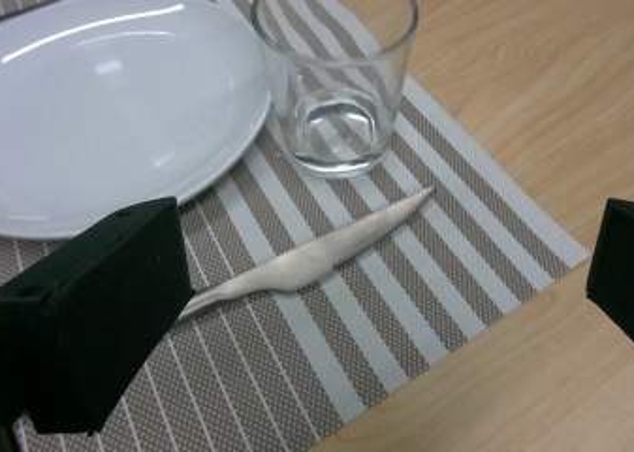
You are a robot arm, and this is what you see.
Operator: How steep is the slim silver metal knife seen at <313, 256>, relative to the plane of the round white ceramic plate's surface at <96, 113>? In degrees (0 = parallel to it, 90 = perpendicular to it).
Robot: 0°
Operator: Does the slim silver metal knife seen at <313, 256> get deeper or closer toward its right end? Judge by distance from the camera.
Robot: deeper
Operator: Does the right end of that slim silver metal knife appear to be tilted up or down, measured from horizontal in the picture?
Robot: up
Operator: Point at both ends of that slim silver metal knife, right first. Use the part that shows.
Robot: <438, 198> and <177, 319>
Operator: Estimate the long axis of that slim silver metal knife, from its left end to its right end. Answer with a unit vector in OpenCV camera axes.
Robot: [0.90, -0.40, 0.17]
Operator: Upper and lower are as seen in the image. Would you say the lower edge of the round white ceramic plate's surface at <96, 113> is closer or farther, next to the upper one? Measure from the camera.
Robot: closer
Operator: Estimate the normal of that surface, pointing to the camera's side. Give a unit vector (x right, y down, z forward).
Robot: [-0.05, -0.49, -0.87]
